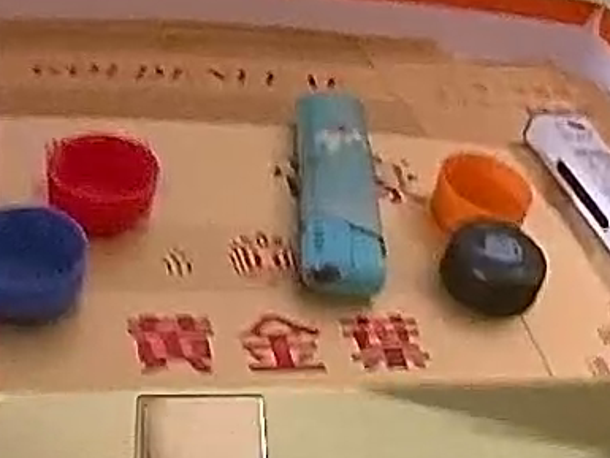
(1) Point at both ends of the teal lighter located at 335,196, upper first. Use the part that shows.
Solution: 327,88 and 342,304
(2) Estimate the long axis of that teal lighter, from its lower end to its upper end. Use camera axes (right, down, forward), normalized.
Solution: x=-0.02, y=-0.67, z=0.74
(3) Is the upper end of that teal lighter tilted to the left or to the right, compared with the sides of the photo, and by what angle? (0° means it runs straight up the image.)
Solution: left by 4 degrees
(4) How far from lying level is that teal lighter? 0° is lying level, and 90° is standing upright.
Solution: 6 degrees
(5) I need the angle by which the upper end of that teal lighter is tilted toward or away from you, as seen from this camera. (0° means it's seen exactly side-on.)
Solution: away by 50 degrees
